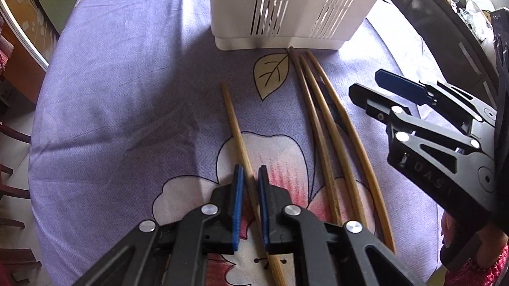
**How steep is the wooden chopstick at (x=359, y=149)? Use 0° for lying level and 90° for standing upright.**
0 degrees

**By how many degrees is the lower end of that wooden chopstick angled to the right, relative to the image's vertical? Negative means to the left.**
23

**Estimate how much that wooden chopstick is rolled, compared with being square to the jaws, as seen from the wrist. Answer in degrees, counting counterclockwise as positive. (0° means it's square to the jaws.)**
23

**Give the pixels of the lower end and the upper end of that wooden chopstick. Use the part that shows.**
(x=392, y=253) and (x=308, y=51)

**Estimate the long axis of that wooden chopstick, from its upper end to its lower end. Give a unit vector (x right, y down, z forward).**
(0.34, 0.91, -0.22)

